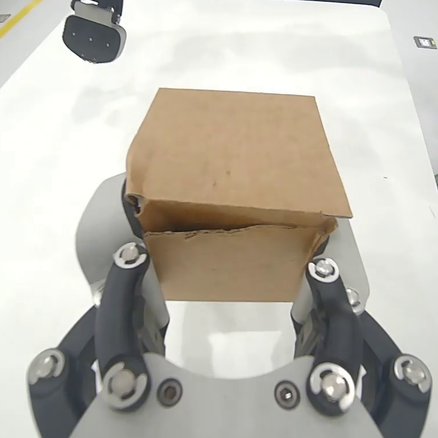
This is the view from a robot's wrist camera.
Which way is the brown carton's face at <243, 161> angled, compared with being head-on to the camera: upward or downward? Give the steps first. Normal (right, down, forward): x=0.00, y=-0.60, z=-0.80
Result: up
